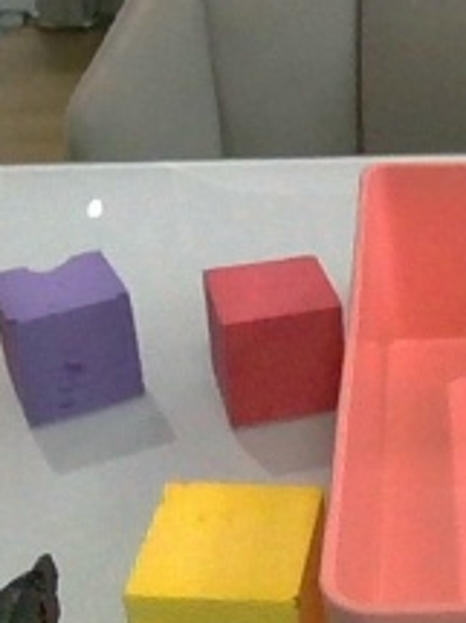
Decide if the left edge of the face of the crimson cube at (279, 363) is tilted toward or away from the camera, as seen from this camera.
toward
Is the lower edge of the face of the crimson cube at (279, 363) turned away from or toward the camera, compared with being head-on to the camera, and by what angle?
34° away
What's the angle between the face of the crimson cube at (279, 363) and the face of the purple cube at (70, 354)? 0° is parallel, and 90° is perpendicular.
13°
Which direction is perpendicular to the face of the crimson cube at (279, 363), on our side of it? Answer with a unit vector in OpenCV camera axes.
x=0.13, y=0.51, z=-0.85
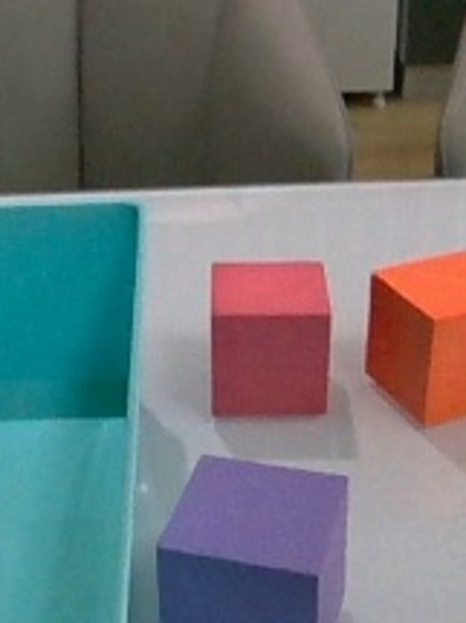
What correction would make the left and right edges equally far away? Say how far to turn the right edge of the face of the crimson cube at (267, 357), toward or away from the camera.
turn it 3° toward the camera
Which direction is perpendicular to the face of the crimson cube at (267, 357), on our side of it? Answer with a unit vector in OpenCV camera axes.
x=0.03, y=0.51, z=-0.86
